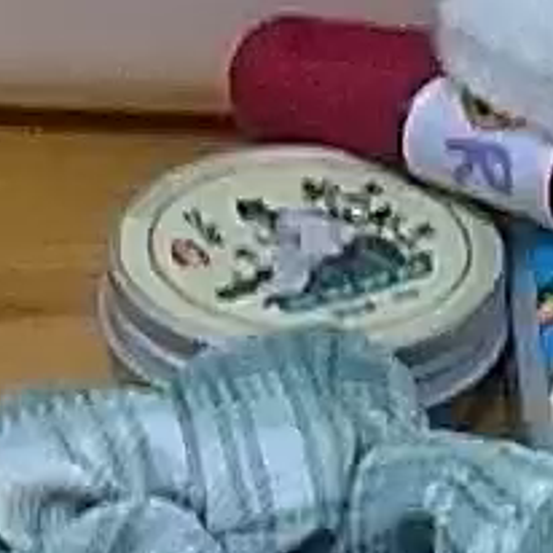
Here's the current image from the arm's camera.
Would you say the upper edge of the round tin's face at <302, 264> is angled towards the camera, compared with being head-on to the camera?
no

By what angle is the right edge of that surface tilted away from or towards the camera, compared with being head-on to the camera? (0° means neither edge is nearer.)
away from the camera by 3°

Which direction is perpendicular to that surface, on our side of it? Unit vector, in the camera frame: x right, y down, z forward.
(0.02, -0.84, -0.55)

